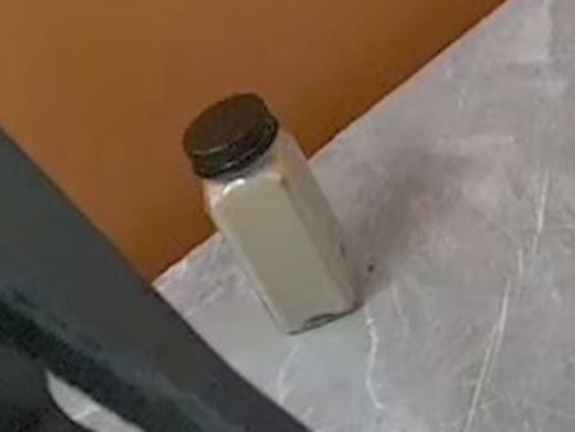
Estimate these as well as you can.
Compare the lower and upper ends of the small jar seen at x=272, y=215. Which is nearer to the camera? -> the upper end
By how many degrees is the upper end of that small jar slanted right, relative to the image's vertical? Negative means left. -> -27
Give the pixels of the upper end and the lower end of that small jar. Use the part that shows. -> x=216, y=104 and x=328, y=324
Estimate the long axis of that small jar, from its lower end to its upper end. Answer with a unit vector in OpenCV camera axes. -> (-0.41, -0.77, -0.49)
